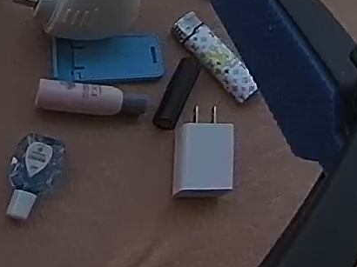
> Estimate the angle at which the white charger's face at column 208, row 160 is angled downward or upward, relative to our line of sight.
up by 18 deg
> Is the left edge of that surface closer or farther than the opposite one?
closer
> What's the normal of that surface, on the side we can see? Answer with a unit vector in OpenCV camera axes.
(0.29, -0.34, -0.90)
